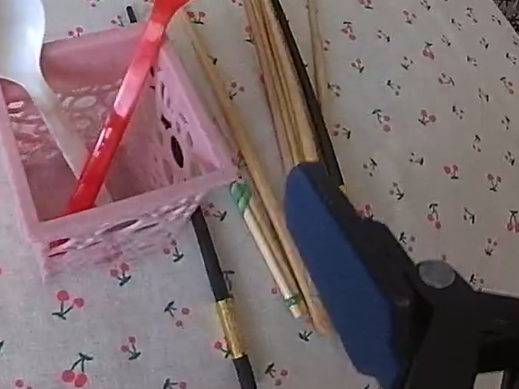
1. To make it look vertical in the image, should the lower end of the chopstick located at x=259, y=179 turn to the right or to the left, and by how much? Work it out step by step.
Ends: lower x=324, y=337; upper x=186, y=20
Result: turn it 24 degrees to the left
